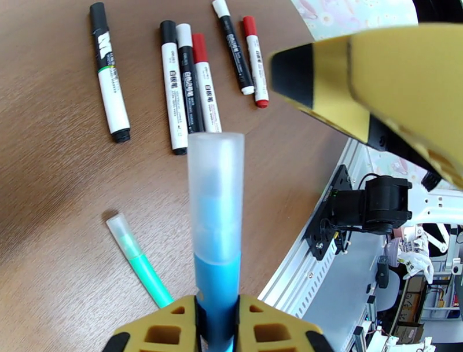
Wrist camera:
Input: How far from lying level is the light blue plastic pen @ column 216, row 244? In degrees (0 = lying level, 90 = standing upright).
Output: 16 deg.
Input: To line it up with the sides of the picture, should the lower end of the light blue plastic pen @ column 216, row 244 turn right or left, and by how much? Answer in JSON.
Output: {"turn": "left", "degrees": 1}
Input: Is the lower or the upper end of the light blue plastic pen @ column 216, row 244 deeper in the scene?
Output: Lower.
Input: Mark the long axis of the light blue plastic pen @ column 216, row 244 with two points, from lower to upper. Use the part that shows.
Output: column 220, row 351 and column 214, row 132
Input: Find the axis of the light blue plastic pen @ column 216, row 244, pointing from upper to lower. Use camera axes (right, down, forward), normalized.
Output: [0.00, 0.97, 0.26]
